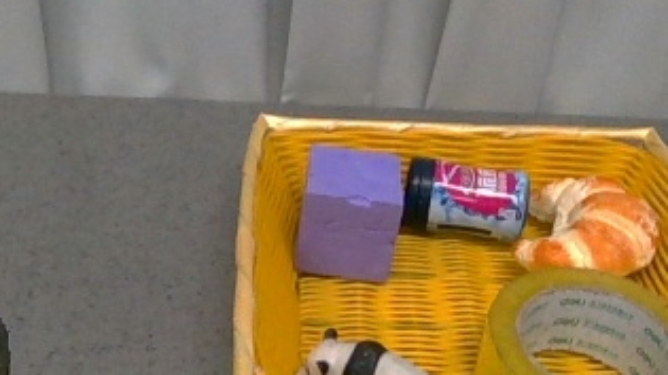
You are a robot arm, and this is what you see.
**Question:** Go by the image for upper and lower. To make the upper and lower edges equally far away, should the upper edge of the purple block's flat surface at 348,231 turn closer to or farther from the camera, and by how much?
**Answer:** Turn it farther from the camera by 37°.

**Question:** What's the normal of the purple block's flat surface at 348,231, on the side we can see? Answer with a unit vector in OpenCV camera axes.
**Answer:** x=0.00, y=0.56, z=-0.83

